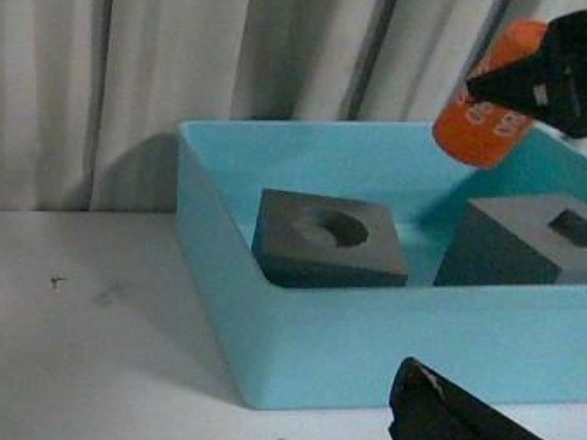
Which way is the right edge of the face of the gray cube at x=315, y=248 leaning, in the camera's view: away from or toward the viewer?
Away.
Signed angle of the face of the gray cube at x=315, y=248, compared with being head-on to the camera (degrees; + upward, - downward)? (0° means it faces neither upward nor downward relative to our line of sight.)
56
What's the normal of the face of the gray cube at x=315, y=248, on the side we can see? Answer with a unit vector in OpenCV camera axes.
(0.20, -0.83, -0.51)
